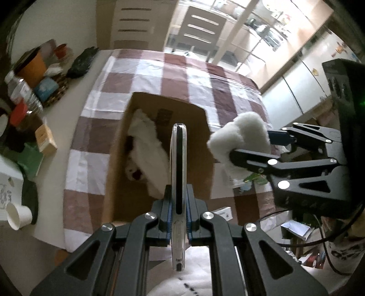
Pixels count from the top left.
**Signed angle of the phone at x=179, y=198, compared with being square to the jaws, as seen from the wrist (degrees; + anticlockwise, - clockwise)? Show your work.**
Ends: upper x=178, y=123; lower x=179, y=271
Axis, lower to upper (right, down, forward): x=0.00, y=-1.00, z=0.08
Fingers: x=-0.03, y=-0.23, z=0.97
Result: 1

